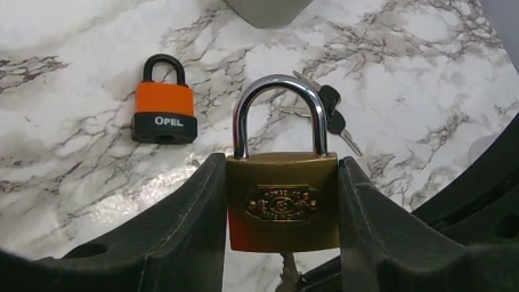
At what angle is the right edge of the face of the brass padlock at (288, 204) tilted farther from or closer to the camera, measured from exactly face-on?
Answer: 0°
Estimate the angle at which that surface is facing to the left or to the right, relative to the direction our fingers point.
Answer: 3° to the right
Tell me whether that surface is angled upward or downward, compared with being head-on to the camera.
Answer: Downward
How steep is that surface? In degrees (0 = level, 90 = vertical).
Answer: 42°
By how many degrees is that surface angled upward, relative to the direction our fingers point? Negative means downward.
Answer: 40
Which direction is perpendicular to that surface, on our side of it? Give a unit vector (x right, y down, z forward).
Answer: (-0.07, 0.24, -0.97)
